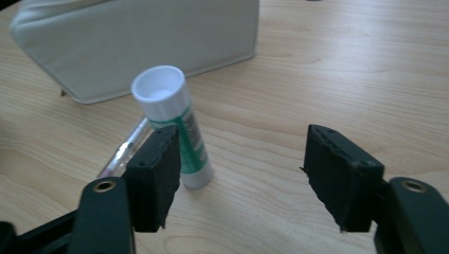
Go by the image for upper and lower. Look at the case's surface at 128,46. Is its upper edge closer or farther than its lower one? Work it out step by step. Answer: Normal (right, down, forward): [0.29, 0.82, -0.49]
Result: Closer
